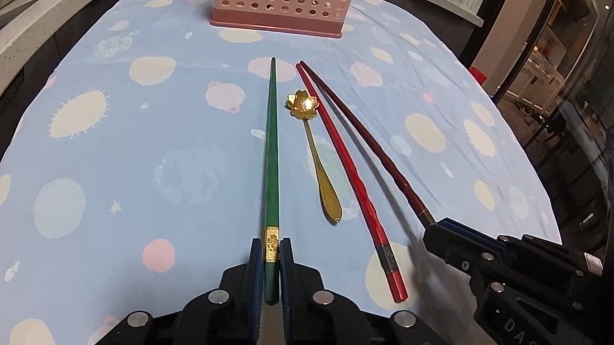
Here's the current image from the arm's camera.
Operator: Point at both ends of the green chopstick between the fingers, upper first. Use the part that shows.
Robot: (271,57) and (271,304)
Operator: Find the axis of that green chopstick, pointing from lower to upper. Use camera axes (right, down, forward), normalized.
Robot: x=-0.09, y=-0.73, z=0.67
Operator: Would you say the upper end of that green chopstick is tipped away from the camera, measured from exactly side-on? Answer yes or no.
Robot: yes
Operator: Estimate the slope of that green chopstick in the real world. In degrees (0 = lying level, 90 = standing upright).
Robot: 8 deg
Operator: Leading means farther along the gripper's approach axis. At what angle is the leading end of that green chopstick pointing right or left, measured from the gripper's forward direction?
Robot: 0 deg
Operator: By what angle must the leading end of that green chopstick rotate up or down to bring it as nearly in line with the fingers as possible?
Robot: turn it 33 deg down
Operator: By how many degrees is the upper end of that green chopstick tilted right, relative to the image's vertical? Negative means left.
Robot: 0
